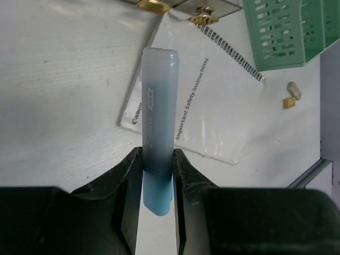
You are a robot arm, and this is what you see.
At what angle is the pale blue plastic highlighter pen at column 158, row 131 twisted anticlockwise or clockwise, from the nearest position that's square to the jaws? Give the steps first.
Ends: upper column 161, row 48; lower column 156, row 215
Axis, lower to upper (right, down, forward): (0.05, -0.92, -0.39)
Fingers: (0.00, -0.77, 0.64)
Result: clockwise by 3°
